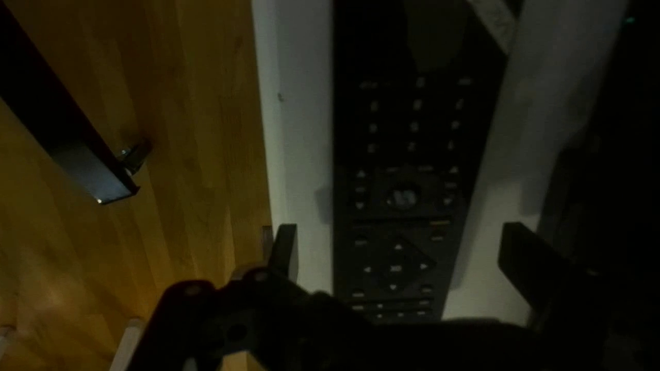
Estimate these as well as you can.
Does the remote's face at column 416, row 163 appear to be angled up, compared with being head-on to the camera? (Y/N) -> N
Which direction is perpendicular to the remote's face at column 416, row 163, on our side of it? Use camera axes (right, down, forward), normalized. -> (0.04, 0.51, -0.86)
